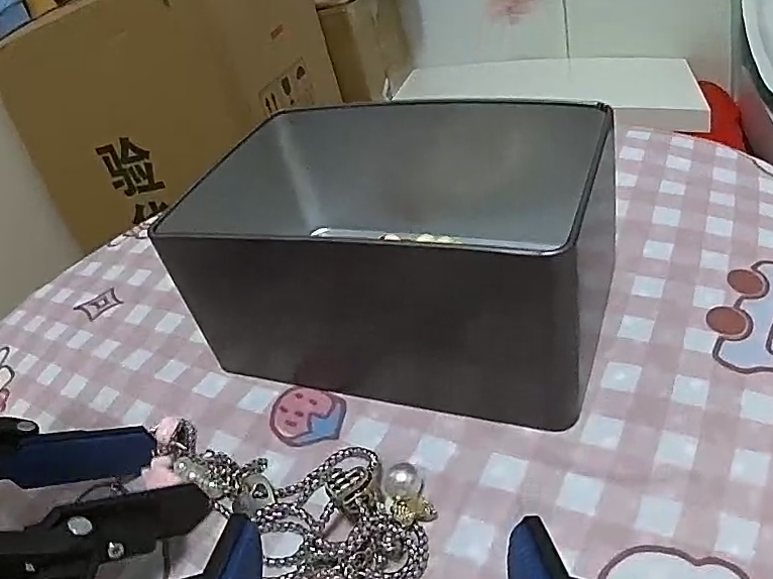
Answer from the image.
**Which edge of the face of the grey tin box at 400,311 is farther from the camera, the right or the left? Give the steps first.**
Normal (right, down, forward): x=-0.38, y=0.64, z=-0.67
Result: The left edge

